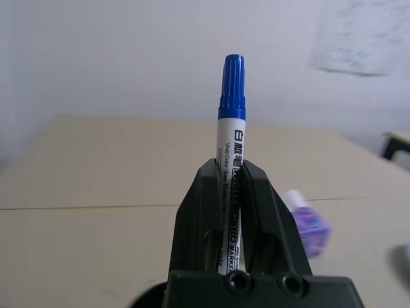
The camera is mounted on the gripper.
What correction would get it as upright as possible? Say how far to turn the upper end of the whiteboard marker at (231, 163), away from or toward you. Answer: turn it toward me by 31 deg
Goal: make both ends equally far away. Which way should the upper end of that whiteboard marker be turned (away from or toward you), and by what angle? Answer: turn it toward me by 4 deg
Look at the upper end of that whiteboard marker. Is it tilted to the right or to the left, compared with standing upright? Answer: left
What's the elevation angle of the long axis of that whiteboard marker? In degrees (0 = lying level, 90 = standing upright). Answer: 58 deg
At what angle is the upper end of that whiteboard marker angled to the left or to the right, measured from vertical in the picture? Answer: 0 deg
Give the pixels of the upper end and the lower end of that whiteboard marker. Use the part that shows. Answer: (231, 54) and (230, 274)
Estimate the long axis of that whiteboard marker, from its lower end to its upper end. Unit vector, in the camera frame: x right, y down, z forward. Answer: [0.01, -0.99, 0.10]
